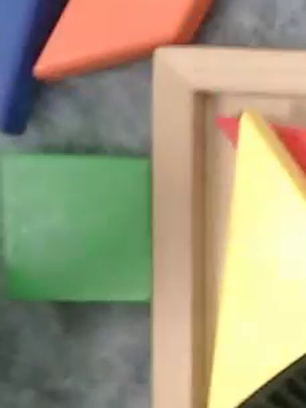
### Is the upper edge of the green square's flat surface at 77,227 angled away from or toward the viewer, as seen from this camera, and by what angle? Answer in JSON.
{"direction": "toward", "degrees": 7}

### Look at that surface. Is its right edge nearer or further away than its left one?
Nearer

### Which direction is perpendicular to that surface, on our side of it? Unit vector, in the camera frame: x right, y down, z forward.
[-0.41, 0.06, -0.91]

